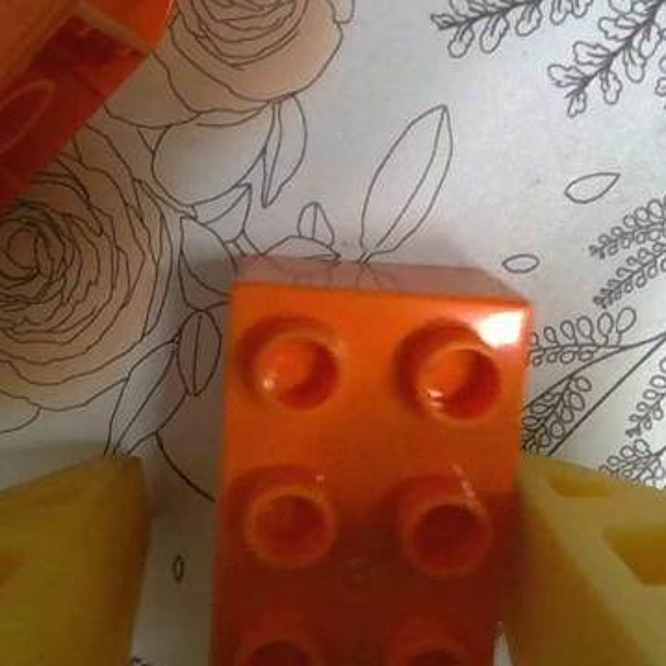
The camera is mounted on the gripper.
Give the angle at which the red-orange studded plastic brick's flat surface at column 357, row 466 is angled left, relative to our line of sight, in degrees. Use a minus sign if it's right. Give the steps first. Normal (right, down, forward): x=0.08, y=0.29, z=-0.95
Result: -7
